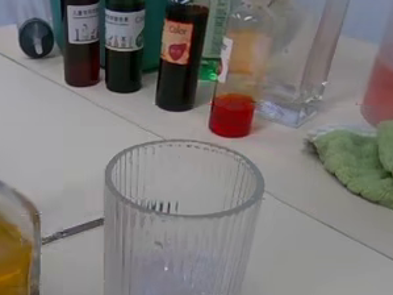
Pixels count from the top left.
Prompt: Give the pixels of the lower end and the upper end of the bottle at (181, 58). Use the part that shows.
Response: (174, 110) and (189, 0)

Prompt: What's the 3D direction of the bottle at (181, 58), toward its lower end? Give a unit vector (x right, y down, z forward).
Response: x=-0.14, y=0.91, z=0.38

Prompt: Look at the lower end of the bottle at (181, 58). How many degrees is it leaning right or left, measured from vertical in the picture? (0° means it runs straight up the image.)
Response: Left by 8°.

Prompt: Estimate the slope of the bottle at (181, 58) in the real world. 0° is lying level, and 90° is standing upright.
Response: 87°.

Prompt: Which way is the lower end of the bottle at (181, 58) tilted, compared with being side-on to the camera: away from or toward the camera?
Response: Away from the camera.

